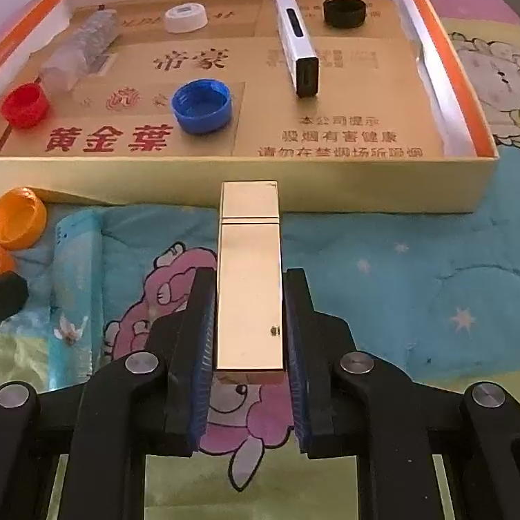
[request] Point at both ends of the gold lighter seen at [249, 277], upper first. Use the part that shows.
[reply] [245, 181] and [253, 373]
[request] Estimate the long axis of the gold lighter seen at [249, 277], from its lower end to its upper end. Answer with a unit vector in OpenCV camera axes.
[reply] x=-0.05, y=-0.86, z=0.50
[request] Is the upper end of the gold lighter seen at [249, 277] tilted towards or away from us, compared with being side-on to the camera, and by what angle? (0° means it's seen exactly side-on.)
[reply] 30° away
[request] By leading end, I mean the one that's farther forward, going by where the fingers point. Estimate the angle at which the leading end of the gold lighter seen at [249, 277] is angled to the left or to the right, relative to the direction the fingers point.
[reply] 3° left
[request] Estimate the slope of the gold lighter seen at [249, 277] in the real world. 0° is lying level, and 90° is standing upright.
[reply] 1°
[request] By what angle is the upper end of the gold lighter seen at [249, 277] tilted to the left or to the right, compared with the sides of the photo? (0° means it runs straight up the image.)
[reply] 3° left
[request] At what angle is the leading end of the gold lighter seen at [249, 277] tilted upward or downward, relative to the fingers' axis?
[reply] 33° up
